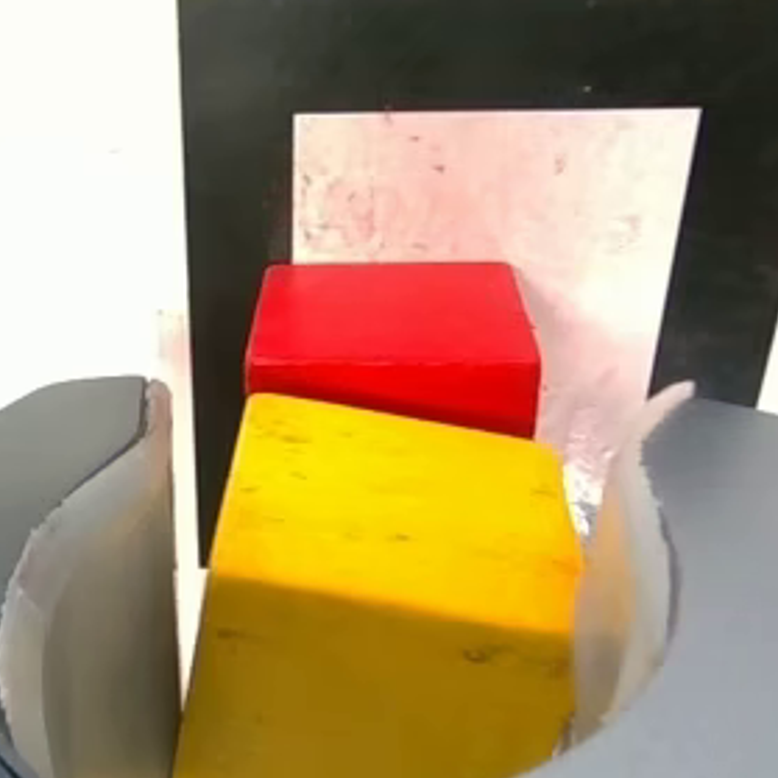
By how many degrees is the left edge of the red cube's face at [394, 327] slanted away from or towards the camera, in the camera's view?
3 deg towards
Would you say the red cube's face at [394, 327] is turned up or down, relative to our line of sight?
Up
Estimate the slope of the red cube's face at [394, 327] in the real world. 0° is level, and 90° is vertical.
89 deg
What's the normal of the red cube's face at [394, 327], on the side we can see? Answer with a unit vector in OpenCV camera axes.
(0.02, -0.90, -0.43)
